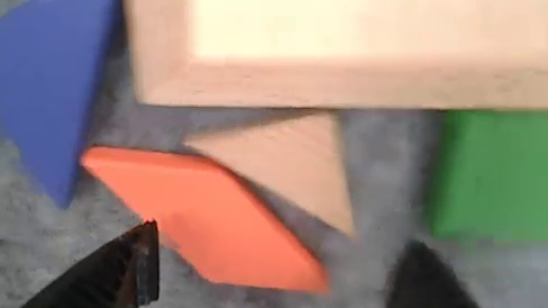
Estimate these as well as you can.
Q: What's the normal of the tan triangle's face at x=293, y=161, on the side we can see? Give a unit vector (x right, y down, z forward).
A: [0.15, 0.47, -0.87]
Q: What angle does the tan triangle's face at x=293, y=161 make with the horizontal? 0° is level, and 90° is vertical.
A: 3 deg
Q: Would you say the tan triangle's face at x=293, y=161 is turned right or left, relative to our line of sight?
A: Right
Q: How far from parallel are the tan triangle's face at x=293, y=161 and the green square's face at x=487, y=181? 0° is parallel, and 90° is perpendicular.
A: 3 deg
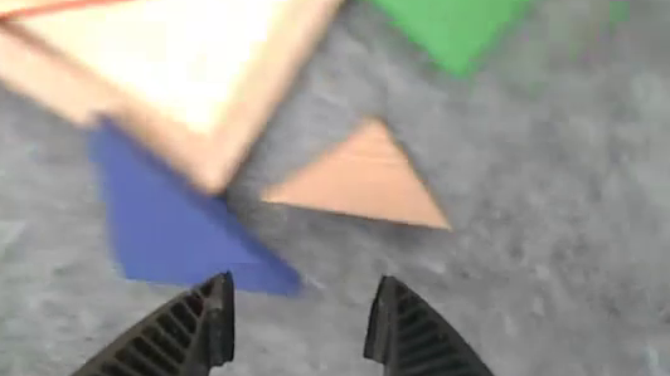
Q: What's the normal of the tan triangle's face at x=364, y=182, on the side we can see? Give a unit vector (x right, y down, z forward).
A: [0.17, 0.24, -0.96]
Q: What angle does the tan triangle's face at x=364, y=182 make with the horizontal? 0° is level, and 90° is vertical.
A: 3 deg
